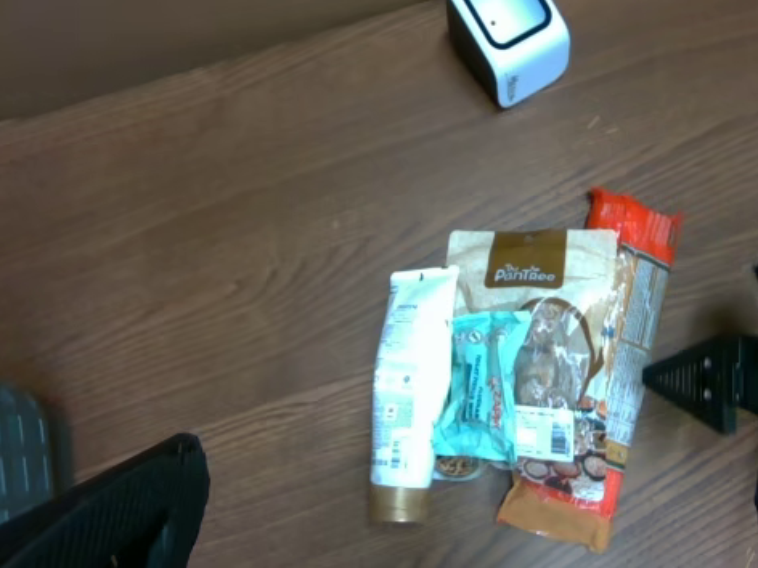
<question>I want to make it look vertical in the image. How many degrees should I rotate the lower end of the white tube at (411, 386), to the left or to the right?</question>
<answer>Turn it 7 degrees to the right.</answer>
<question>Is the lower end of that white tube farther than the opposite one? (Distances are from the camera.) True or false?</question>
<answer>False.</answer>
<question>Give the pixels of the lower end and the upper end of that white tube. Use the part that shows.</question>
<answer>(393, 522) and (427, 263)</answer>
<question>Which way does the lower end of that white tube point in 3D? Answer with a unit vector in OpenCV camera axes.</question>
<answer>x=-0.15, y=0.93, z=-0.32</answer>
